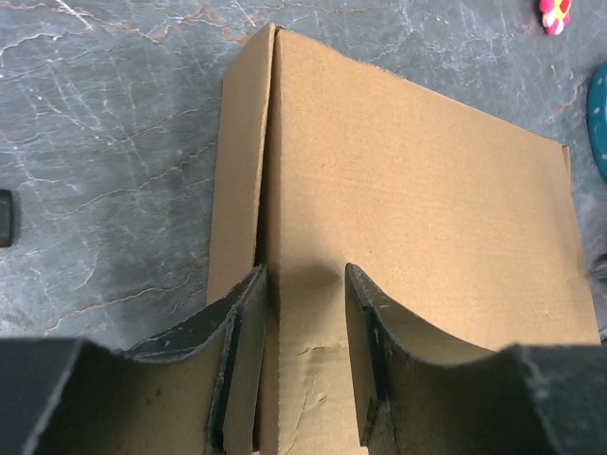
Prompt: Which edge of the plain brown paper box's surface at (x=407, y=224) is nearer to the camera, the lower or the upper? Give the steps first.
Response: Normal (right, down, forward): x=0.51, y=-0.16, z=-0.85
Result: Lower

